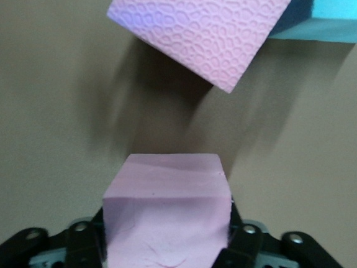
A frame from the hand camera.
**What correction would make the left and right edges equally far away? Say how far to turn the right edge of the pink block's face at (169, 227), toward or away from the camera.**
turn it 2 degrees away from the camera

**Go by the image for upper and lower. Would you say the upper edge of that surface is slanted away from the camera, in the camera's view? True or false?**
false

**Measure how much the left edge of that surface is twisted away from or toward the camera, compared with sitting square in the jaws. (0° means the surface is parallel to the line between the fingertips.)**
2 degrees toward the camera

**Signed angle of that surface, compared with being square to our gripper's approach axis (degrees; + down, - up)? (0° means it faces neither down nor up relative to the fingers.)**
6

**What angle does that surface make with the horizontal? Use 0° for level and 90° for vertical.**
2 degrees

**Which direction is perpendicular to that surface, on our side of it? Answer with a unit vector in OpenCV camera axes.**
(0.00, 0.24, -0.97)

